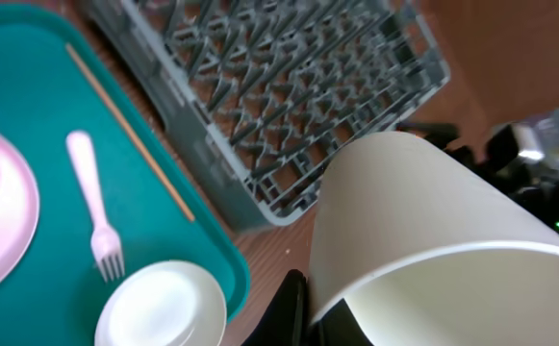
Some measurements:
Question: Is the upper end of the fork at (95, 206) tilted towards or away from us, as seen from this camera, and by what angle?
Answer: Away by 7°.

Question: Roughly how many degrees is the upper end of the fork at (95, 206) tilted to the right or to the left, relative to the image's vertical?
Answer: Left by 15°.

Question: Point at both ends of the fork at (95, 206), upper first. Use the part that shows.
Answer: (75, 131) and (116, 279)

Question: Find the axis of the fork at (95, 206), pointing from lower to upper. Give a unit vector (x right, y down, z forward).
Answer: x=-0.29, y=-0.96, z=0.07

